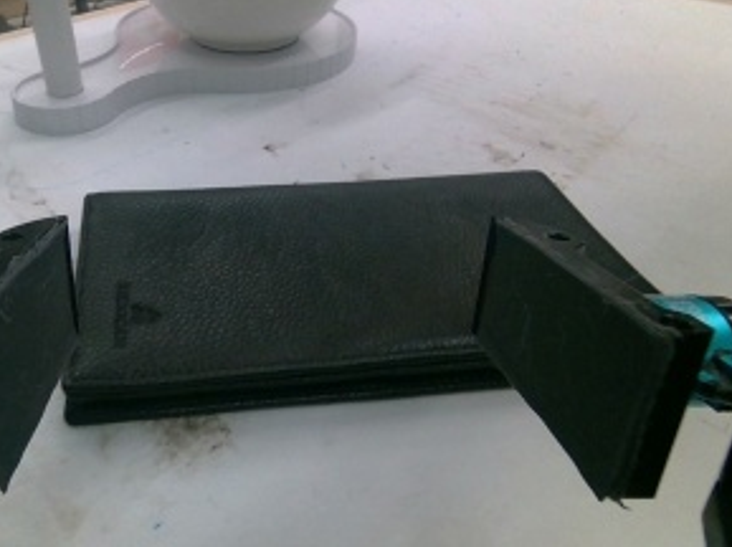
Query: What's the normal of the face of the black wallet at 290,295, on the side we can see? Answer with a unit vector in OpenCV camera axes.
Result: (0.16, -0.74, -0.66)
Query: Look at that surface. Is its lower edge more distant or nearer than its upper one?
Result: nearer
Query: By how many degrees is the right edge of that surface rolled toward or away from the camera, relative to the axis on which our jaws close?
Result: 0 degrees
